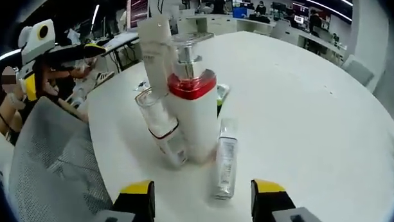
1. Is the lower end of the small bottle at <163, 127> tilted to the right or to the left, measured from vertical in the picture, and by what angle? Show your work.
Ends: lower <184, 163>; upper <144, 90>
Result: to the right by 29 deg
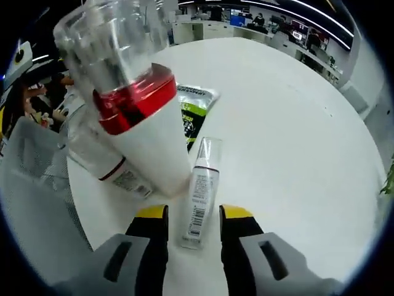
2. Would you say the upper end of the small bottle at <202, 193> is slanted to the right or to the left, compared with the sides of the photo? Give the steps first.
Ends: upper <212, 137>; lower <190, 248>
Result: to the right
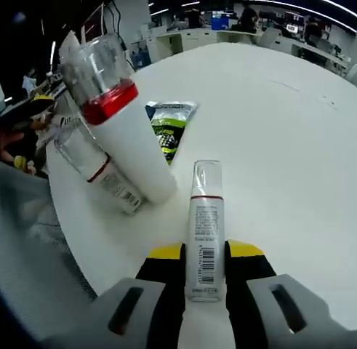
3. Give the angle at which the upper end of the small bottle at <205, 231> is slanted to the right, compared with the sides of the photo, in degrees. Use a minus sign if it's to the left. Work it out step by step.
Ends: upper <207, 160>; lower <203, 301>
Result: 1
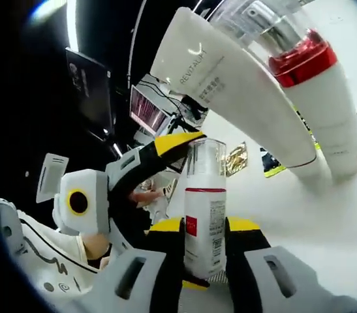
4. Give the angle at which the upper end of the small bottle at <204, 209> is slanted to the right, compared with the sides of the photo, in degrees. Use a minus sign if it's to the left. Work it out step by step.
Ends: upper <205, 138>; lower <203, 278>
Result: 1
